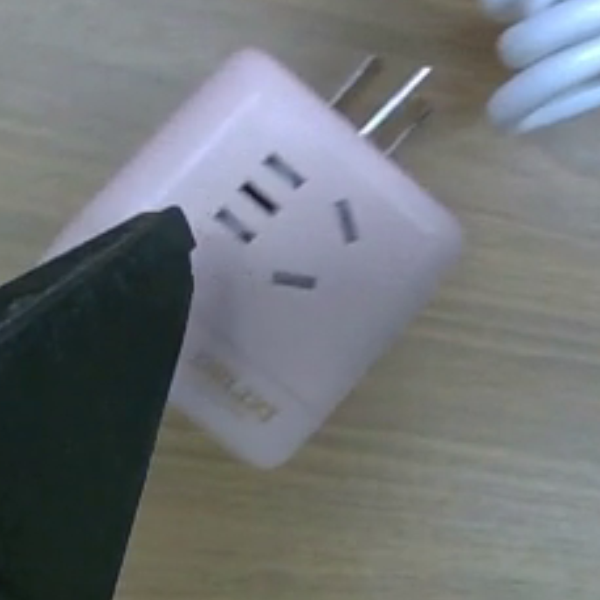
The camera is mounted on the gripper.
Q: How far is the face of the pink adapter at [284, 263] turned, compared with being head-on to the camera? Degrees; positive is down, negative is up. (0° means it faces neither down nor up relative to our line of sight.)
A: 5
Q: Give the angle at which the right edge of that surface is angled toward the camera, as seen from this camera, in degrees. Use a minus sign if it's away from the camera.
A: -3
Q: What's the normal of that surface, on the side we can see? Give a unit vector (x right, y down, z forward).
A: x=0.07, y=0.12, z=-0.99
